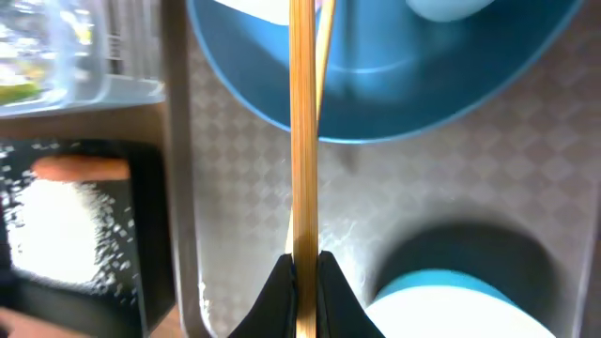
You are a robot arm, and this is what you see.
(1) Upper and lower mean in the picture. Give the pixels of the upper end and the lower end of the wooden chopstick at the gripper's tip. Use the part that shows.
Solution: (x=301, y=0) and (x=307, y=337)
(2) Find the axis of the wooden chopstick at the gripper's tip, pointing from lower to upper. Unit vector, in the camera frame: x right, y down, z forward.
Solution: x=-0.02, y=-1.00, z=-0.02
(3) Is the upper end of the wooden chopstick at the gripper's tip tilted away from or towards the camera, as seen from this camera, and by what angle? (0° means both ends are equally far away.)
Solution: towards by 2 degrees
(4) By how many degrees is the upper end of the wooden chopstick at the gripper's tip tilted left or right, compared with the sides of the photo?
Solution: left by 1 degree
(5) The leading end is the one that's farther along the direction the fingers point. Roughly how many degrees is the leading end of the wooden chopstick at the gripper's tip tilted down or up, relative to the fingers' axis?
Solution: up by 67 degrees
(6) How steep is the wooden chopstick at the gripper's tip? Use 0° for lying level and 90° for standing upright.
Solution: 7 degrees
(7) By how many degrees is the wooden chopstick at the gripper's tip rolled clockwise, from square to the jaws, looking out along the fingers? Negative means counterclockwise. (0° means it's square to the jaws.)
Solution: -2
